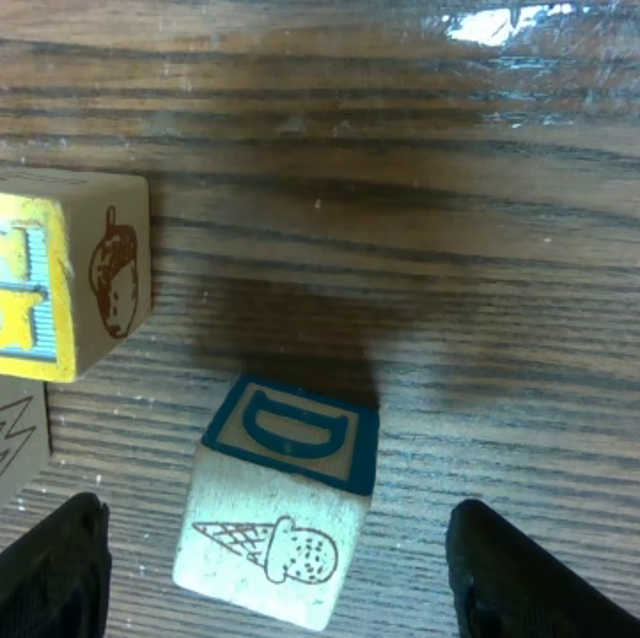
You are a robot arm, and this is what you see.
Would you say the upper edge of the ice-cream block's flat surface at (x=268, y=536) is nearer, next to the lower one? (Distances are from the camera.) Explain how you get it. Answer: Normal (right, down, forward): x=-0.09, y=0.24, z=-0.97
Result: yes
